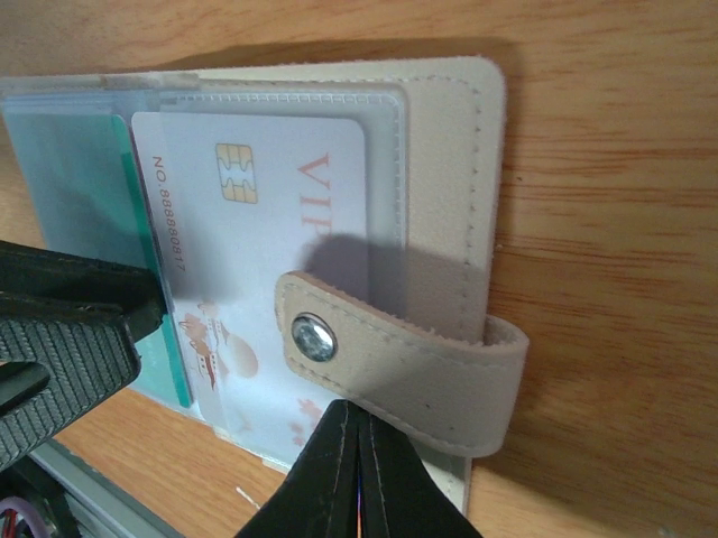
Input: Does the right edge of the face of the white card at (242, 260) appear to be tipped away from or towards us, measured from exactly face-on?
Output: Towards us.
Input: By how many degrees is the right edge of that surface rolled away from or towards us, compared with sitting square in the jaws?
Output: 30° towards us.
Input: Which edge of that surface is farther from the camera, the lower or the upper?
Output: The lower edge.
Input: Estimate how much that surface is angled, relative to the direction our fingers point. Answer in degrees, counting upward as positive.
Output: 2
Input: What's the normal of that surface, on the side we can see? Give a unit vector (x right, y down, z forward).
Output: x=-0.50, y=0.36, z=-0.78
